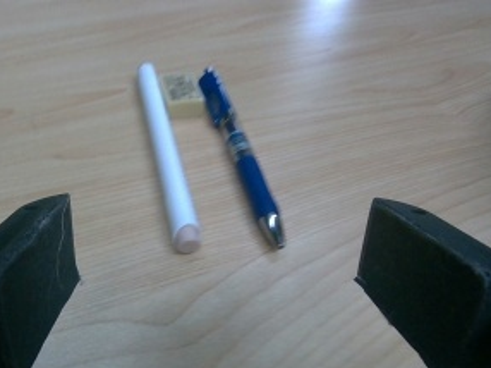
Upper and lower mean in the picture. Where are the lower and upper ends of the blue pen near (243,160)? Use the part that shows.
(282,247) and (203,70)

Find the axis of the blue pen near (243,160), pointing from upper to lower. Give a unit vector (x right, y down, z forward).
x=0.30, y=0.71, z=-0.64

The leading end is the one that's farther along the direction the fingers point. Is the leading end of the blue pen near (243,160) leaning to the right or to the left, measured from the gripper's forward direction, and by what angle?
13° left.

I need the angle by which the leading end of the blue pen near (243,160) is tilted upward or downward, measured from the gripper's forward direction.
32° up.

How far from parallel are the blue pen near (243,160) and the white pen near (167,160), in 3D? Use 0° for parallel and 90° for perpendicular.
0°.

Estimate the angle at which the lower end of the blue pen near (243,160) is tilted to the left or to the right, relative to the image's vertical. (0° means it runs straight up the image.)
24° right.

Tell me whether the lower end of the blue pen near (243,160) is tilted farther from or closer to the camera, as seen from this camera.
Closer.

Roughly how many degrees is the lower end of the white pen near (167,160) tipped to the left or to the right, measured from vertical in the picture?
14° right.

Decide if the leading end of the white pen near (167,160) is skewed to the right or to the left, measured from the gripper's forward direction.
Left.

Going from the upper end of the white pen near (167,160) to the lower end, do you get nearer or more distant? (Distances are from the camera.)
Nearer.

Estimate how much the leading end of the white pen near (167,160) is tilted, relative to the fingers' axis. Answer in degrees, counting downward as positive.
-32

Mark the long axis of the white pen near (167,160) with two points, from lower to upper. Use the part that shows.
(191,252) and (143,63)

